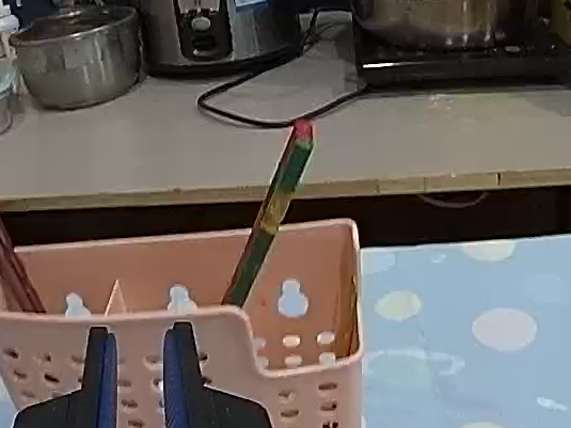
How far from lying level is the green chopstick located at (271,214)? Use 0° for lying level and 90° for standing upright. 63°
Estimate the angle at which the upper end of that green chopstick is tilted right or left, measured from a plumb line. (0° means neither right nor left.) right by 27°
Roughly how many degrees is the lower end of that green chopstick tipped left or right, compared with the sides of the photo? left by 23°
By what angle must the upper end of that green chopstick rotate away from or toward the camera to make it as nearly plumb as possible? turn it away from the camera by 5°
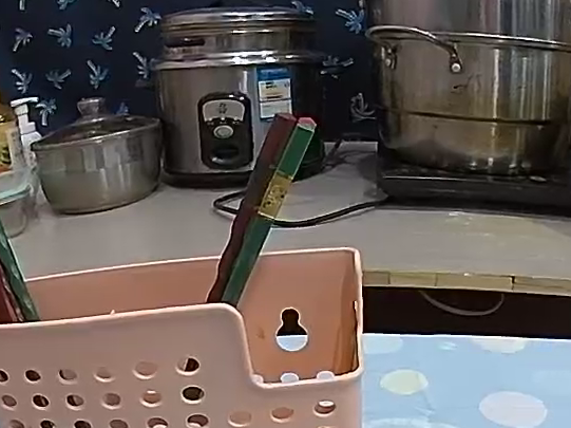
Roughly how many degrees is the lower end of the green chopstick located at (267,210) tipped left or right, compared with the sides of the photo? left by 24°
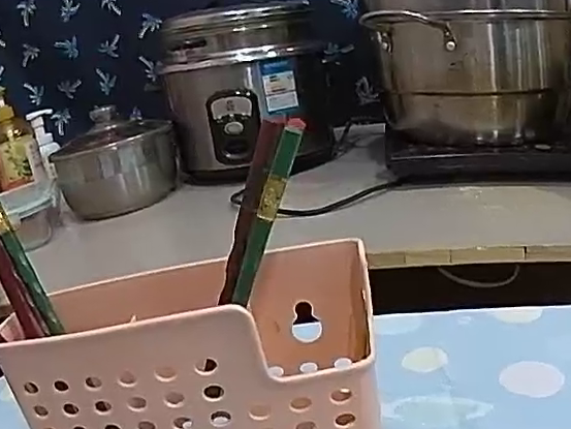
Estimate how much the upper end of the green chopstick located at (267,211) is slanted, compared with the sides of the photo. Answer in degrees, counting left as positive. -18
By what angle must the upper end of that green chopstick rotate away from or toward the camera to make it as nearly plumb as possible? turn it away from the camera by 7°
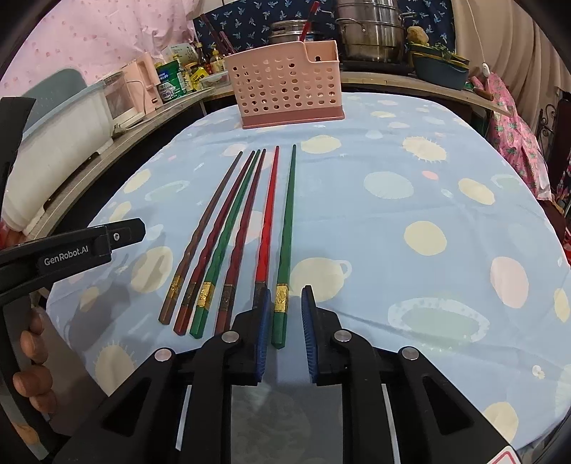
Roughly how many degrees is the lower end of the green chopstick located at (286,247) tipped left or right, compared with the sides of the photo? left by 5°
